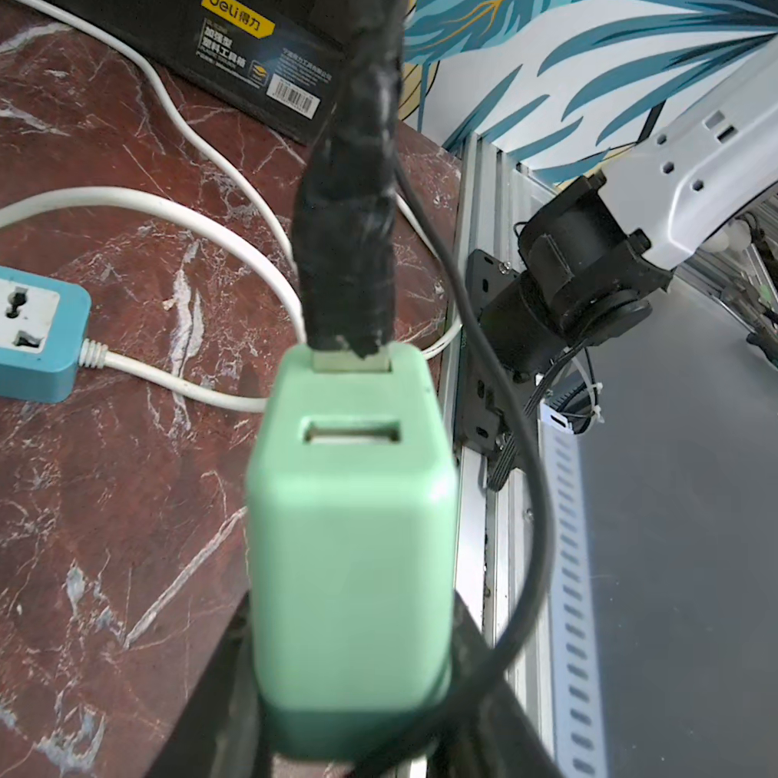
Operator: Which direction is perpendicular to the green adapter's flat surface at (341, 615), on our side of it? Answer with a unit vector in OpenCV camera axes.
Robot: (0.03, 0.41, -0.91)
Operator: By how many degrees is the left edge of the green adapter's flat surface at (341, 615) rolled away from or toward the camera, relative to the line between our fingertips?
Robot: Away by 3°
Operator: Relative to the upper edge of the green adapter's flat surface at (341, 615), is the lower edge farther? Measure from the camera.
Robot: Yes
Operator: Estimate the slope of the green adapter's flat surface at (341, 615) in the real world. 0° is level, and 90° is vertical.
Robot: 59°
